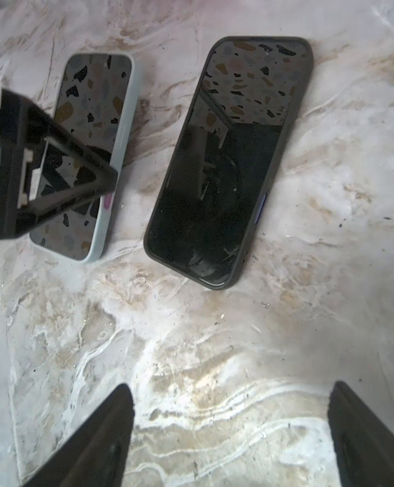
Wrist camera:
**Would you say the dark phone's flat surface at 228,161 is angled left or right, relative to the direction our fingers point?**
Left.

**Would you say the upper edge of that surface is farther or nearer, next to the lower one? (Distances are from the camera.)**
Farther.

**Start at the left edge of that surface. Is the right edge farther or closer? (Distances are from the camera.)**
Closer.

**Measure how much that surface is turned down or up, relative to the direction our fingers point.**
37° up.

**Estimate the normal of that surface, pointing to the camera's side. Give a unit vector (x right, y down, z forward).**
[-0.52, -0.15, -0.84]

